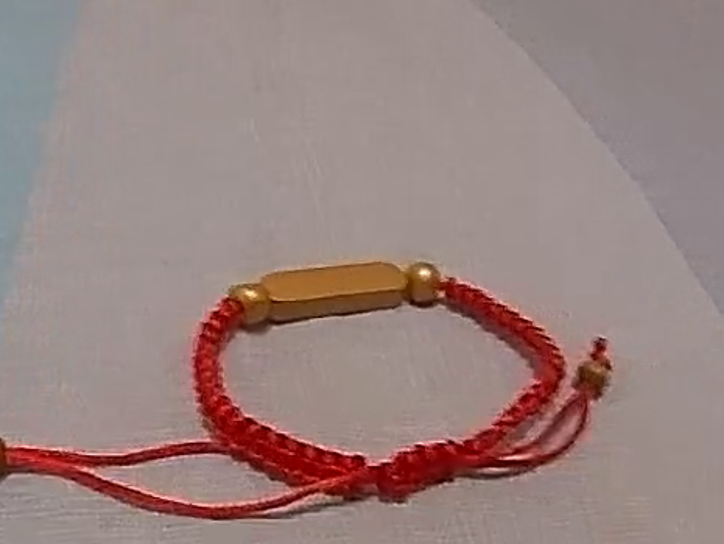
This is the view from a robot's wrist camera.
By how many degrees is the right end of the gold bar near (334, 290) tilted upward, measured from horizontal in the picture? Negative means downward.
6

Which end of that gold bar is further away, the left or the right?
Right

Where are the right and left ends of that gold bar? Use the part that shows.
(407, 282) and (261, 298)

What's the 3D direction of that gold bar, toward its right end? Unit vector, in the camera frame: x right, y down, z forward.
x=0.92, y=-0.10, z=0.39

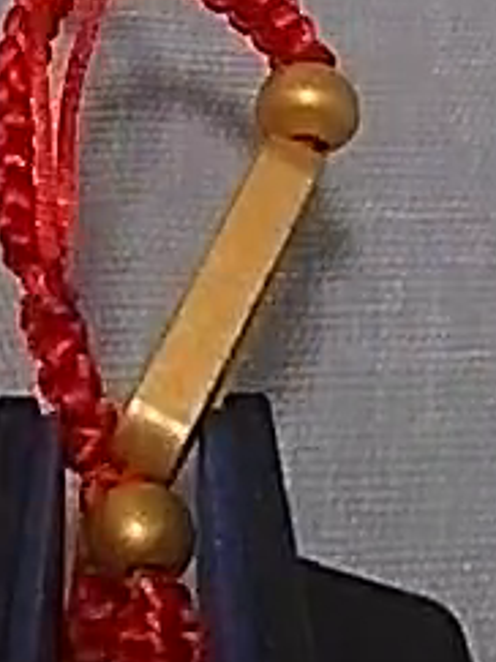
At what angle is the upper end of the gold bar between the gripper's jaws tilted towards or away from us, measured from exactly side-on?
Away by 35 degrees

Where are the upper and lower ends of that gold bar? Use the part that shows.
(297, 139) and (135, 474)

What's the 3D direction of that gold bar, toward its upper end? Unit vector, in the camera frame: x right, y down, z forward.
x=0.35, y=-0.75, z=0.56

